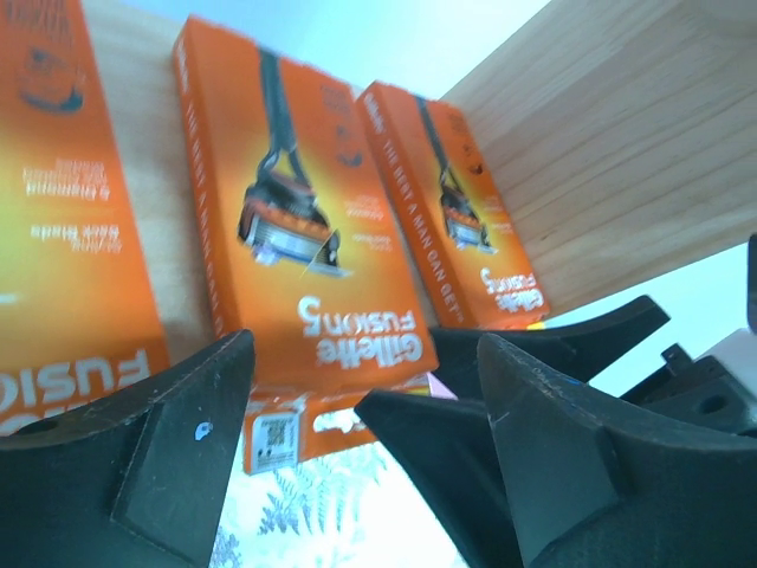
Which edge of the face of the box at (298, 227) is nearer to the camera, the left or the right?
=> left
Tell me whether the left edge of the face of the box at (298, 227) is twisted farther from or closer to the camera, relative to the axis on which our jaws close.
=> closer
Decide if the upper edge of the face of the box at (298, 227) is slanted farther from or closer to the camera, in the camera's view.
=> farther
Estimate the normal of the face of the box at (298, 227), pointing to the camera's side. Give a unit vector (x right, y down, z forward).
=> [0.65, -0.40, -0.65]
